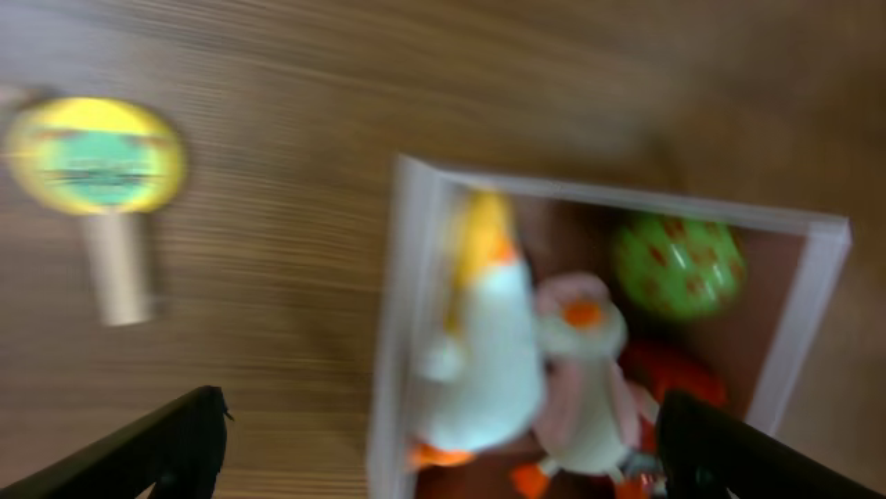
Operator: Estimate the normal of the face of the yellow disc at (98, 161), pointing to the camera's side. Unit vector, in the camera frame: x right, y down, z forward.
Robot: x=0.49, y=0.32, z=-0.81
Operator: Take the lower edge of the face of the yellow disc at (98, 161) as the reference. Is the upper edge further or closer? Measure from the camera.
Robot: Closer
